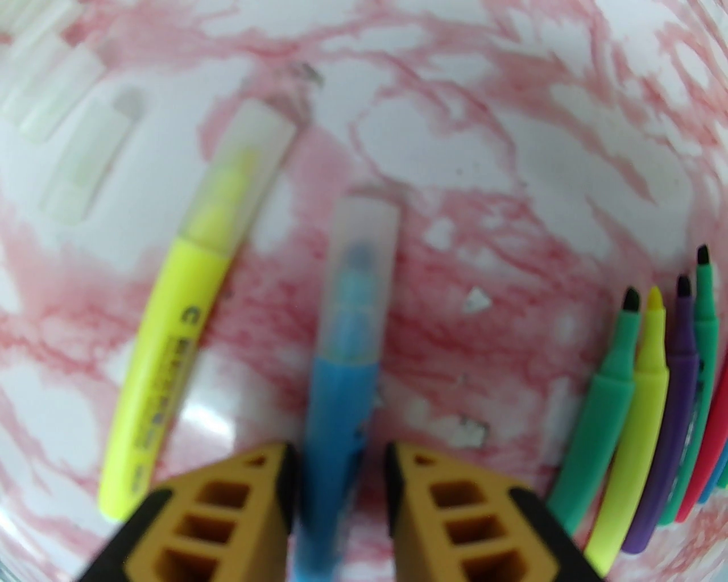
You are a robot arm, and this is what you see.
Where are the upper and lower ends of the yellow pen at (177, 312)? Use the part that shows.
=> (275, 108) and (117, 520)
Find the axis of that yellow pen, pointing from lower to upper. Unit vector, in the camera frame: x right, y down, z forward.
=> (0.42, -0.91, 0.01)
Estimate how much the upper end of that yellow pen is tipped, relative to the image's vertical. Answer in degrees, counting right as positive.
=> 21
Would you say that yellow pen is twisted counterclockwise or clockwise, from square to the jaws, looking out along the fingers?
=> Clockwise.
